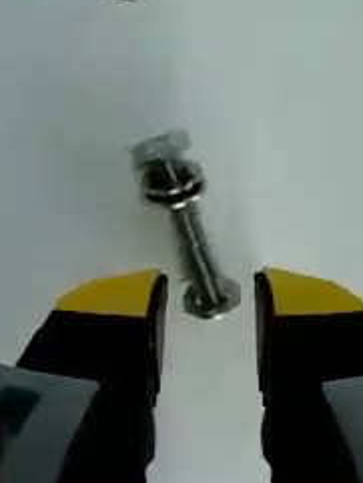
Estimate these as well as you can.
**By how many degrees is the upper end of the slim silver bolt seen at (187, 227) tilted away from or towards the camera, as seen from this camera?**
Towards by 11 degrees.

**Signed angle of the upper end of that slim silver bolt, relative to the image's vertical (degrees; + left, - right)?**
19

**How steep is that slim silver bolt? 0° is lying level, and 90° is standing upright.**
2 degrees.

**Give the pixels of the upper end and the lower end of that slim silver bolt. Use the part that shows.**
(157, 136) and (219, 316)

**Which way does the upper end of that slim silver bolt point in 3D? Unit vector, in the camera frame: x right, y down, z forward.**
x=-0.31, y=-0.93, z=-0.21

